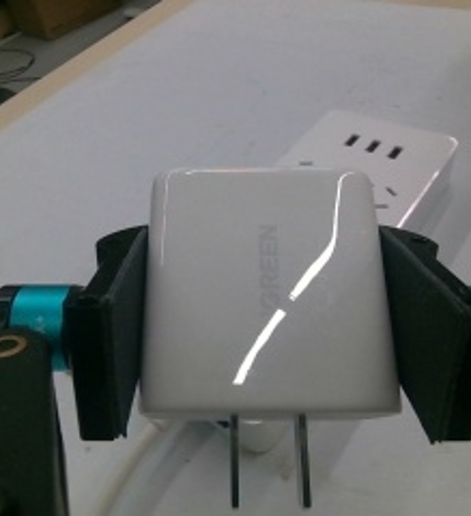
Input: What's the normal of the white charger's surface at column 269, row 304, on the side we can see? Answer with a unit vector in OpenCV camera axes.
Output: (0.03, -0.35, -0.94)
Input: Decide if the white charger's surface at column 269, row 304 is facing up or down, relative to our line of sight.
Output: Up
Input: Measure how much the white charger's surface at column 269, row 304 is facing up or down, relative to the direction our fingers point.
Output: 39 deg up
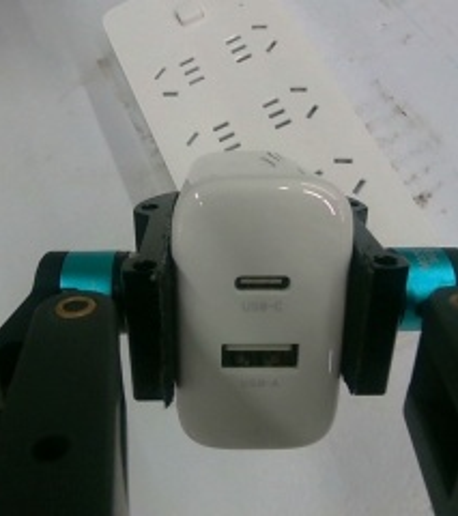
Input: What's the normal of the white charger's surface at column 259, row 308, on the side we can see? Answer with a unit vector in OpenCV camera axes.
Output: (0.03, 0.28, -0.96)
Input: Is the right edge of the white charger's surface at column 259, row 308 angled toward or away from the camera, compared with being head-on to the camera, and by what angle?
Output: 5 deg away from the camera
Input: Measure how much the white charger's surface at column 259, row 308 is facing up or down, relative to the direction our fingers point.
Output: 1 deg up
